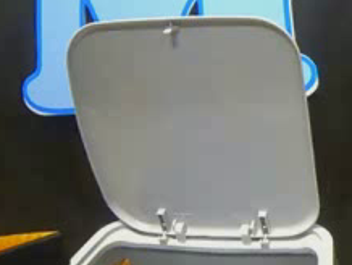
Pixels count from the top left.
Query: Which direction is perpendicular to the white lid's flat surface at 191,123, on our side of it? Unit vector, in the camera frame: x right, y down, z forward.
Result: [-0.34, 0.42, -0.84]
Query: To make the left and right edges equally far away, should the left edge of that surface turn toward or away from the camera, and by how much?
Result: Turn it 20 degrees toward the camera
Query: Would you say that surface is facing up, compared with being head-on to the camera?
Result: Nope
